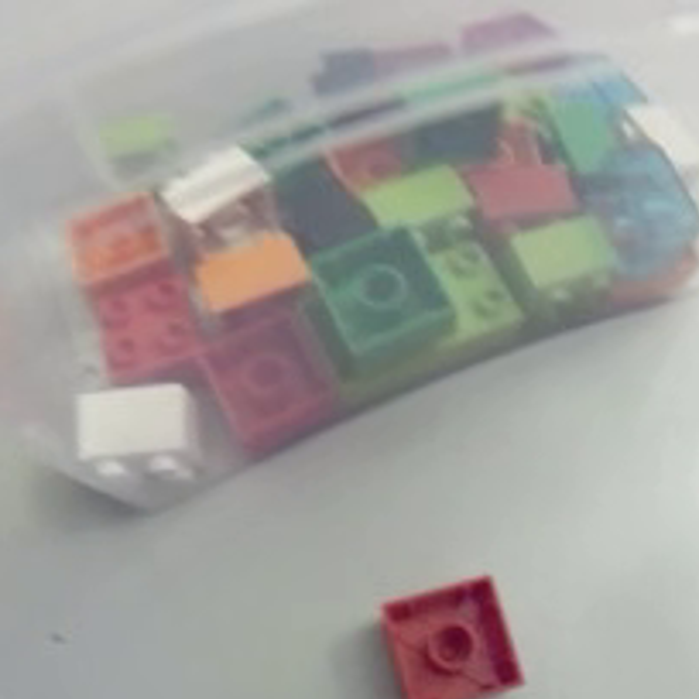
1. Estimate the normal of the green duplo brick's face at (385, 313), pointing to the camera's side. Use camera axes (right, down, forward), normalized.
x=0.39, y=0.85, z=-0.36
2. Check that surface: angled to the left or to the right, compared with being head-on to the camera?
Right
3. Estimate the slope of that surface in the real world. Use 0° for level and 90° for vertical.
84°
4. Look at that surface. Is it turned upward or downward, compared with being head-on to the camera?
Down
